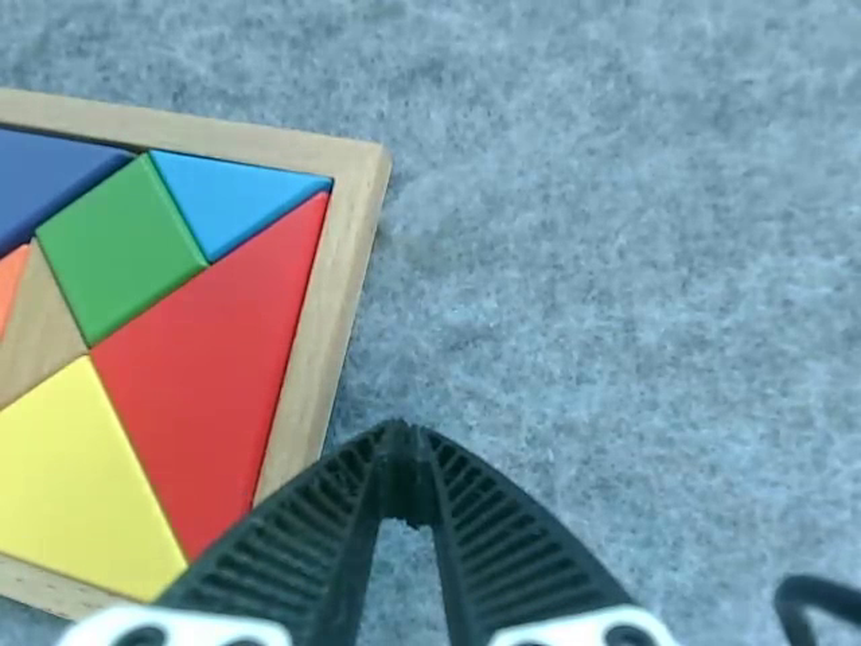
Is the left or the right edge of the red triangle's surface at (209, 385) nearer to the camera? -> Right.
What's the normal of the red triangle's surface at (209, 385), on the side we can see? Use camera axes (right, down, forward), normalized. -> (-0.15, -0.14, -0.98)
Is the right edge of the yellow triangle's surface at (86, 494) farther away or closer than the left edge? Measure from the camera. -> Closer.
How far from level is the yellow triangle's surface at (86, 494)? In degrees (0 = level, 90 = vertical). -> 1 degree.
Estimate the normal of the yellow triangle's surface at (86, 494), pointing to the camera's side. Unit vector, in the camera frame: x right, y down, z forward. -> (-0.19, -0.13, -0.97)
